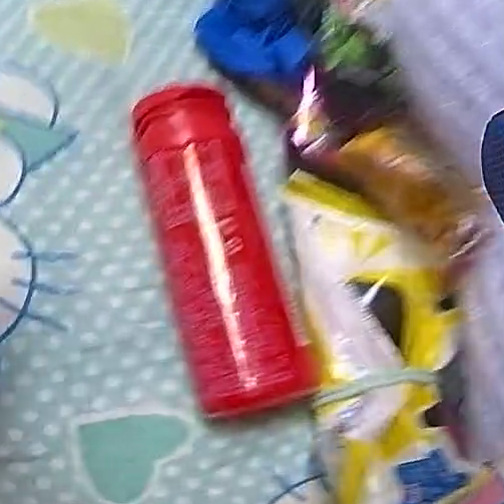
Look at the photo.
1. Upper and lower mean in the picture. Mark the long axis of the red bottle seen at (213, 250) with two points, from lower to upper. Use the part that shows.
(258, 411) and (172, 86)
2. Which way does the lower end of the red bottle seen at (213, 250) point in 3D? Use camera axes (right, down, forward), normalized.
x=0.26, y=0.94, z=-0.23
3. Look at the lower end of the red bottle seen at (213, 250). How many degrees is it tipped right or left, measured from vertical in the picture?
15 degrees right.
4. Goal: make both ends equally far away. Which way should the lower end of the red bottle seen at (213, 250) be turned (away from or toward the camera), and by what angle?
Turn it 16 degrees away from the camera.
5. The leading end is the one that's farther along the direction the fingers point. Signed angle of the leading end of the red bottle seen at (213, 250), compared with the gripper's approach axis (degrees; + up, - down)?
32
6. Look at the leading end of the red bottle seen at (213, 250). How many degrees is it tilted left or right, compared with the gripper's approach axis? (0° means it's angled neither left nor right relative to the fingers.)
16 degrees left.
